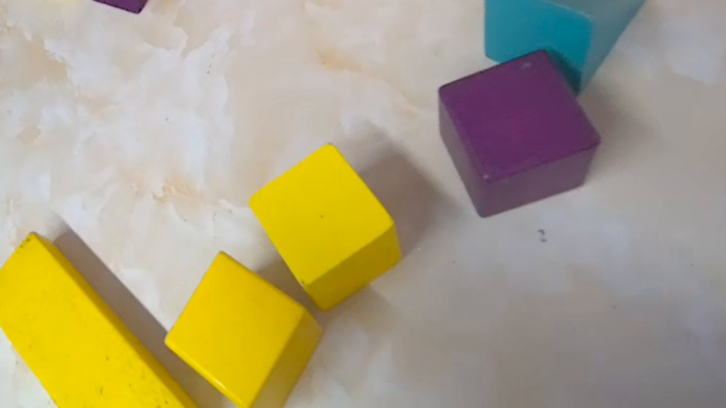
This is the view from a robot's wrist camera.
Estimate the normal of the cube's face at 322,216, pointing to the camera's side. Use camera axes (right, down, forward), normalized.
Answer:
(-0.12, -0.34, -0.93)
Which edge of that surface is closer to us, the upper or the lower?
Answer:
Lower
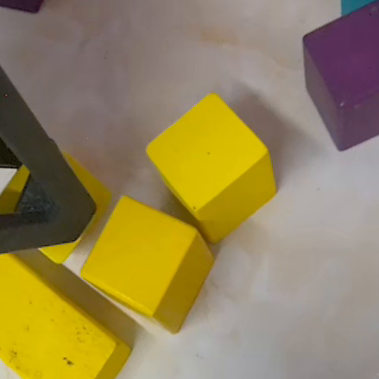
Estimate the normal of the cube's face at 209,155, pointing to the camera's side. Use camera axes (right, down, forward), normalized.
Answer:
(-0.23, -0.41, -0.88)
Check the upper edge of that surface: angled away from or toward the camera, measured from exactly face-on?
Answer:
Away
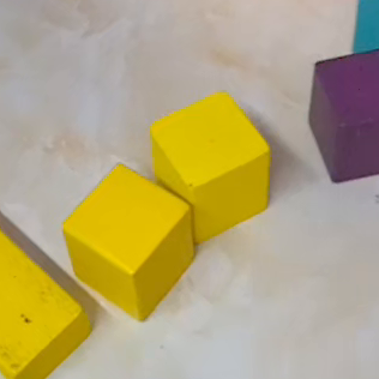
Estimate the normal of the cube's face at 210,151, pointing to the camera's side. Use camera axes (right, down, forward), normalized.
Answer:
(-0.05, -0.60, -0.80)
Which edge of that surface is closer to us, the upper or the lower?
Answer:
Lower
